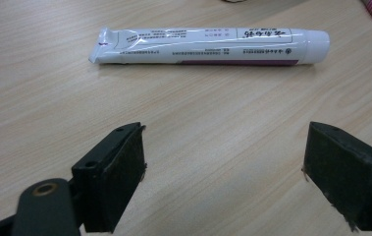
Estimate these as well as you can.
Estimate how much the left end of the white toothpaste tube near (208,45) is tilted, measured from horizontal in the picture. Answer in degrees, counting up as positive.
0
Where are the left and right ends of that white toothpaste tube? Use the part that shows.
(86,46) and (329,46)
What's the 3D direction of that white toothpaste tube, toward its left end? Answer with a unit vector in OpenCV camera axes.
[-0.99, -0.01, 0.13]
